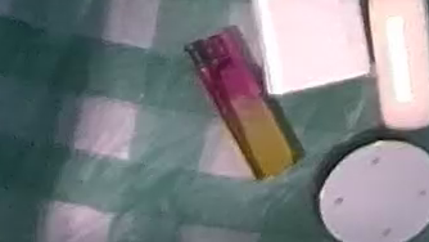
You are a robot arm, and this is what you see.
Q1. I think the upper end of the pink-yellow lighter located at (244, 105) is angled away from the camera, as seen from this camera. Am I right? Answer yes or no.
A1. No.

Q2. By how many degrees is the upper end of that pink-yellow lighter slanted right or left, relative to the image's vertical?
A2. Left by 28°.

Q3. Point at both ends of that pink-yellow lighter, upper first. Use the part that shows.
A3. (208, 36) and (281, 173)

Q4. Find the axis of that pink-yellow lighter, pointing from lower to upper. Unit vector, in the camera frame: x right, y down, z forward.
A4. [-0.43, -0.88, -0.20]

